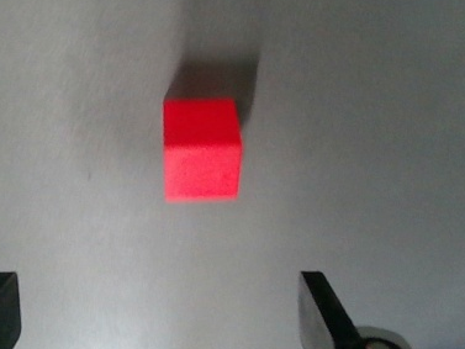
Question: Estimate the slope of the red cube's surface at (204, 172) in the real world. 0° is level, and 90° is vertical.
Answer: 3°

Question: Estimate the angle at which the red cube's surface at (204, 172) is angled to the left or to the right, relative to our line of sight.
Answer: to the right by 5°

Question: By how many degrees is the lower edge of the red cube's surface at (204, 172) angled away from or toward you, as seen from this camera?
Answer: away from me by 43°

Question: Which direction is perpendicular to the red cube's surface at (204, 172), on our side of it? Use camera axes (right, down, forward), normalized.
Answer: [0.10, 0.68, -0.73]

